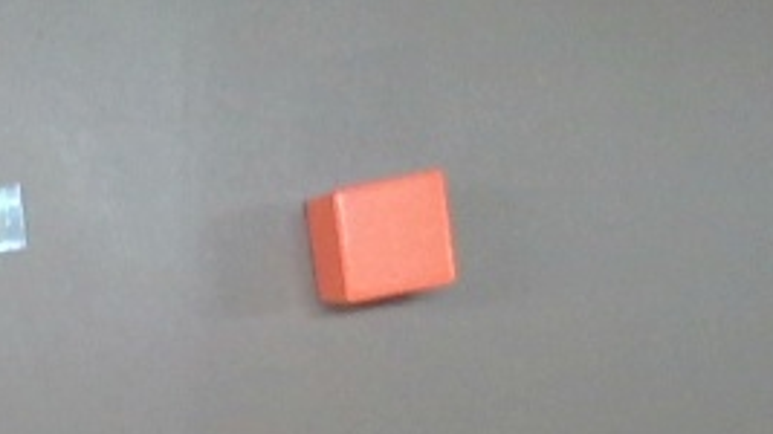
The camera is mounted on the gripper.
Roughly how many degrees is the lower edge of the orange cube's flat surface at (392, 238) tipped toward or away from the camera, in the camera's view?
3° away
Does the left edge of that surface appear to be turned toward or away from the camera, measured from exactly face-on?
toward
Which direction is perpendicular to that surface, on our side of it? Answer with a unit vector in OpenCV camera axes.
(0.31, 0.03, -0.95)
